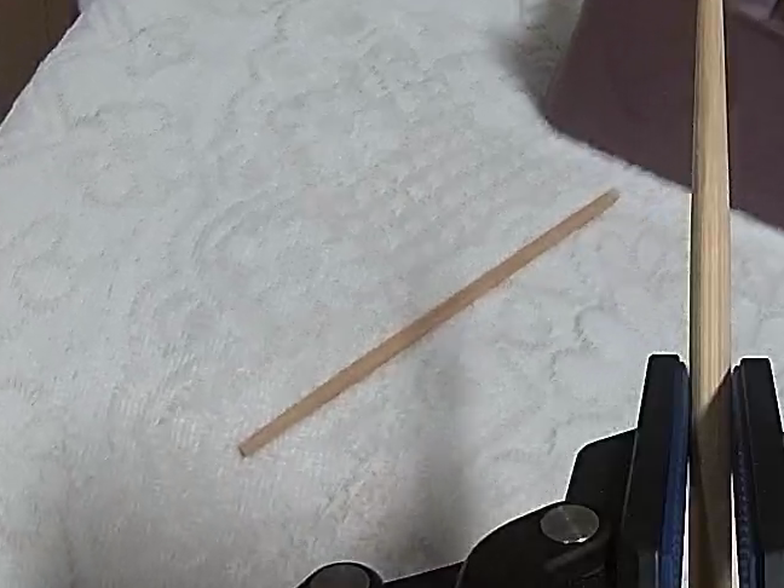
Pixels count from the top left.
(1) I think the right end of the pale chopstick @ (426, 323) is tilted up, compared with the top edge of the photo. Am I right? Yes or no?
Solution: Yes.
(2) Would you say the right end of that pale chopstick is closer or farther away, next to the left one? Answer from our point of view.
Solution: Farther away.
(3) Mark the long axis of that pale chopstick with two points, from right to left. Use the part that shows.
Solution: (618, 193) and (239, 453)
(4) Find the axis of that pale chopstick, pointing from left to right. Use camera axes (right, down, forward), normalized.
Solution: [0.75, -0.46, 0.47]
